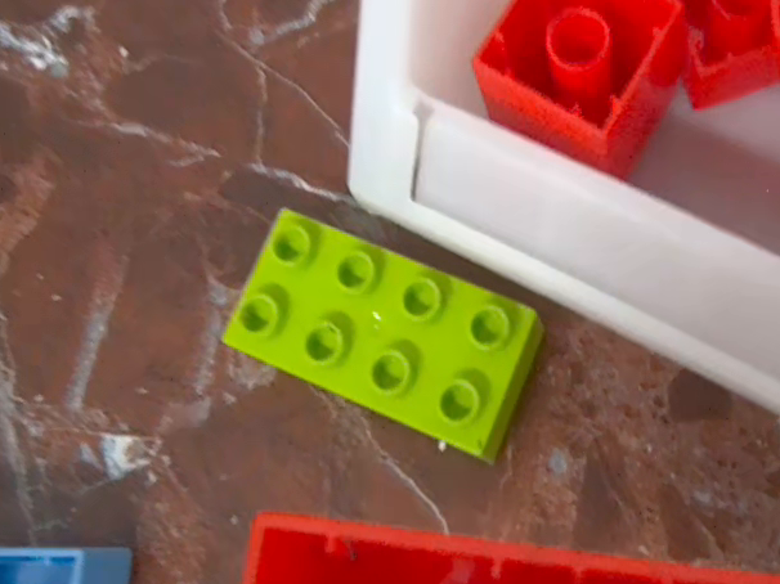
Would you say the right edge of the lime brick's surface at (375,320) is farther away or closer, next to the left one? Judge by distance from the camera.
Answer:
closer
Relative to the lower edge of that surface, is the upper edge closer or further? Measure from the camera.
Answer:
further
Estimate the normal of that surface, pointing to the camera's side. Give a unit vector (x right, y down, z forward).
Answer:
(-0.26, -0.25, -0.93)
